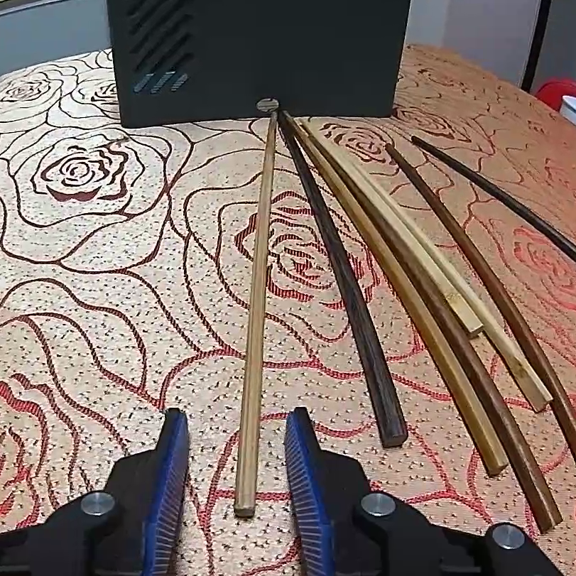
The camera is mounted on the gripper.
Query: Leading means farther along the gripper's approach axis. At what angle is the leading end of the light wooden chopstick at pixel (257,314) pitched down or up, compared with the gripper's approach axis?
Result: Up by 32 deg
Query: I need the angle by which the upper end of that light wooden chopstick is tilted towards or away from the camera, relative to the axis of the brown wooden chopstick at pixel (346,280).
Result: Away by 2 deg
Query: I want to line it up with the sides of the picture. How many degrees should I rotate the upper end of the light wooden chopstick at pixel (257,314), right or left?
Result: Turn it left by 4 deg
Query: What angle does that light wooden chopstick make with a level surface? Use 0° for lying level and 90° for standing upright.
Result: 1 deg
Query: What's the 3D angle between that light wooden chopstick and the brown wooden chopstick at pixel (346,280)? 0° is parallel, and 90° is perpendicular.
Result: 9 deg
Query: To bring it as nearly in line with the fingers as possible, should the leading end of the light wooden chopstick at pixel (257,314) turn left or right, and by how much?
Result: Turn it left by 7 deg
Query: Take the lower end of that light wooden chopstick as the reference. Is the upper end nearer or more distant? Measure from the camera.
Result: More distant
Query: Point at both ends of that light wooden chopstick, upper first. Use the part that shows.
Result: (270,110) and (241,517)
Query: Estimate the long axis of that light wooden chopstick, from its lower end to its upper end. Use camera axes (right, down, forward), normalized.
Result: [0.00, -0.69, 0.72]
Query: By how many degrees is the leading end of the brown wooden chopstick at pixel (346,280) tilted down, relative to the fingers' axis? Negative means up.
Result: -33
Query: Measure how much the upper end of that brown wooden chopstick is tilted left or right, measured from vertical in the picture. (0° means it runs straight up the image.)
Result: Left by 20 deg
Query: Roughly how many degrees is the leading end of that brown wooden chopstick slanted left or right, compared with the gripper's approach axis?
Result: Left by 5 deg
